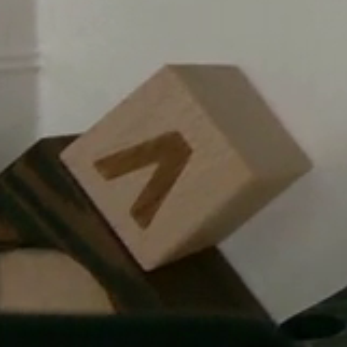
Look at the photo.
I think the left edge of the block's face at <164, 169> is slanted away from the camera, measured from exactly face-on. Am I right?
Yes

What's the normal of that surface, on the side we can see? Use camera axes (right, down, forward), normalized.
(-0.34, 0.07, -0.94)

